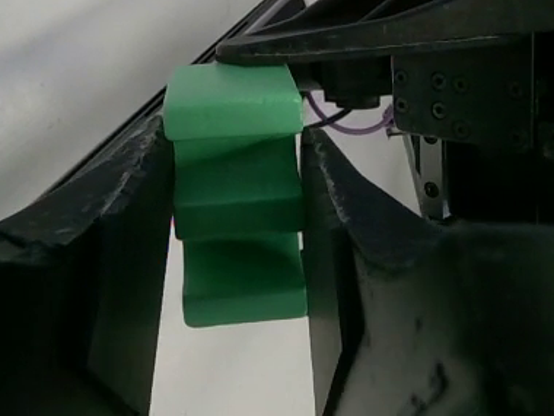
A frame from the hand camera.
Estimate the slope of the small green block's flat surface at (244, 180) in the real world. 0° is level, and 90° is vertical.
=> 60°
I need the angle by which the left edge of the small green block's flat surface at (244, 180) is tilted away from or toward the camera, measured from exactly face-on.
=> 0°
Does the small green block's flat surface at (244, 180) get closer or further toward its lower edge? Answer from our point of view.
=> closer
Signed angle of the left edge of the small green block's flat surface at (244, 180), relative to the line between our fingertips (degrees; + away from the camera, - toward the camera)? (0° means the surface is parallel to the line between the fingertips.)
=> -1
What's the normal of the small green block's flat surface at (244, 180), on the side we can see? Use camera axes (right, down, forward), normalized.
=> x=0.04, y=-0.29, z=-0.96
